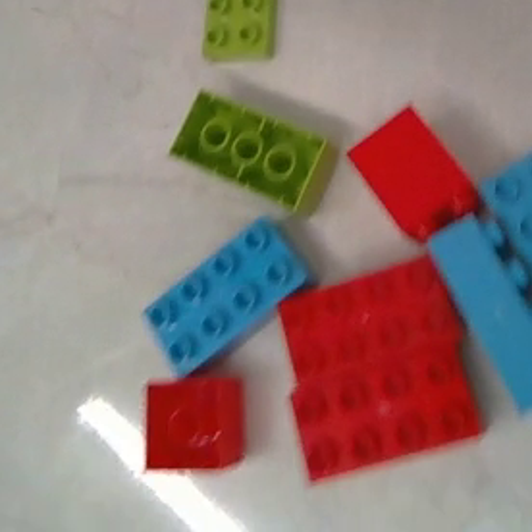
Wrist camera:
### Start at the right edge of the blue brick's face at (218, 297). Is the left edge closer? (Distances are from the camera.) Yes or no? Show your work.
Normal (right, down, forward): (-0.35, -0.10, -0.93)
Result: No.

